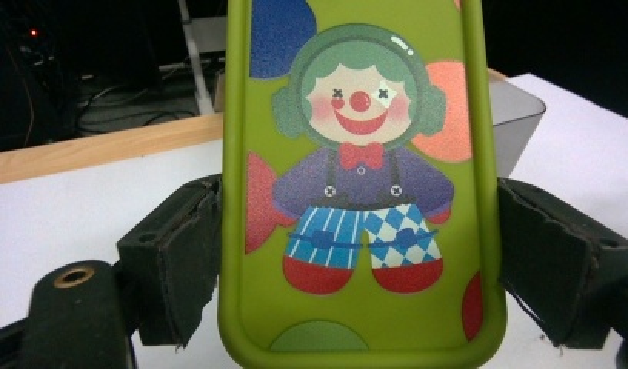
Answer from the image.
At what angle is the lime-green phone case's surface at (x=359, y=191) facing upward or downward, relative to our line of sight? Up by 6 degrees
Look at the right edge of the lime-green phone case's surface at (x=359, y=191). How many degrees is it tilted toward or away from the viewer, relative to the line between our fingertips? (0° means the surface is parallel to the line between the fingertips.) Away by 1 degree
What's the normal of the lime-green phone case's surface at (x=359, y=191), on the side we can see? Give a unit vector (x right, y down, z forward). (-0.02, -0.13, -0.99)
